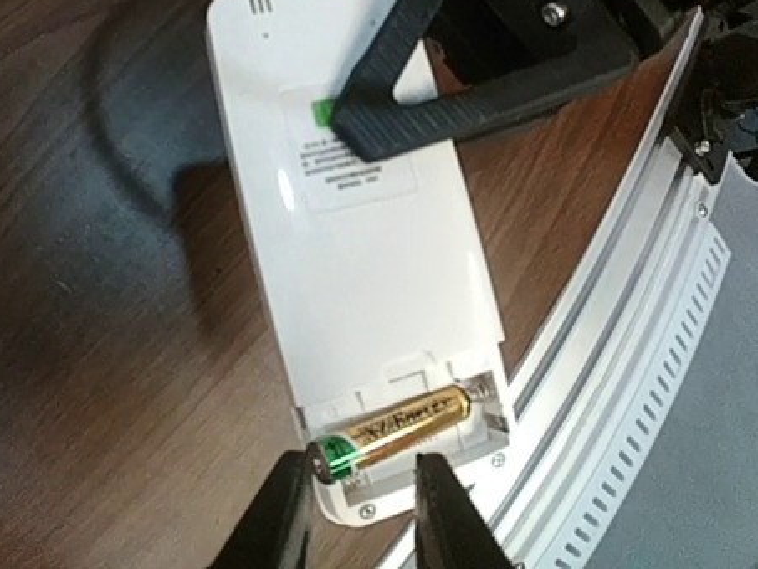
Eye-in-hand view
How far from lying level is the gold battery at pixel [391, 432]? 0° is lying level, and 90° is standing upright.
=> 3°
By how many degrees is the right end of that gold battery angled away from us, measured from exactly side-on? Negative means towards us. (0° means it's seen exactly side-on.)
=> 17
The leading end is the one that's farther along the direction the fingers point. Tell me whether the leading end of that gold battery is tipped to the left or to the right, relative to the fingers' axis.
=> right
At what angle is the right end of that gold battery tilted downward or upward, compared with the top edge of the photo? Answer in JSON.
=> {"direction": "up", "degrees": 23}
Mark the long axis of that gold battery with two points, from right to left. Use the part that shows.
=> [469, 396] and [310, 465]
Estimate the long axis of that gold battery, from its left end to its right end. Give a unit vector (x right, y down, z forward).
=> (0.89, -0.31, 0.35)
